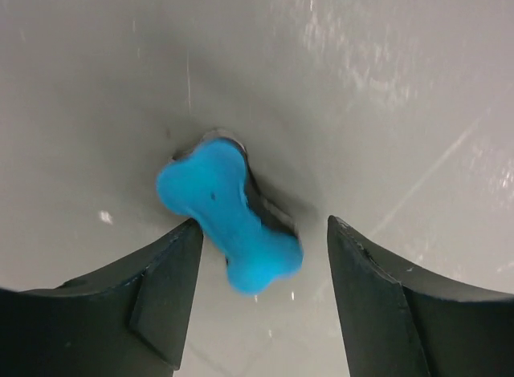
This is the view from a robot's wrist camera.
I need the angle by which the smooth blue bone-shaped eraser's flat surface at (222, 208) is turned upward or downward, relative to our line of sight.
Downward by 22 degrees
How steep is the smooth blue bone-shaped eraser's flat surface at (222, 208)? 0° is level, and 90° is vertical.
5 degrees
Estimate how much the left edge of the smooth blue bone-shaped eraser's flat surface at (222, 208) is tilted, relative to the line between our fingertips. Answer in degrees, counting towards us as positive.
7
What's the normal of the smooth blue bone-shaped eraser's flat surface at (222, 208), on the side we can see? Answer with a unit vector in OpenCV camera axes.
x=0.09, y=0.31, z=-0.95
